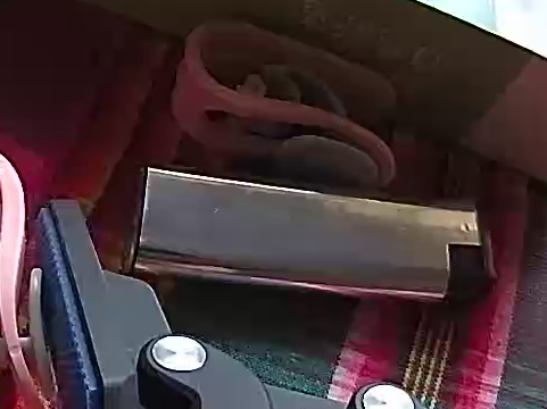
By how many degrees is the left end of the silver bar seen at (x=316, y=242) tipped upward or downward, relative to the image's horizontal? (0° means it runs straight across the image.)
up by 8°

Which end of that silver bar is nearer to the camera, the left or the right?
left

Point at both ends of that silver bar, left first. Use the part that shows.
(x=138, y=213) and (x=491, y=265)

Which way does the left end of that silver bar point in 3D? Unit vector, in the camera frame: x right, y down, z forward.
x=-0.95, y=-0.17, z=-0.26

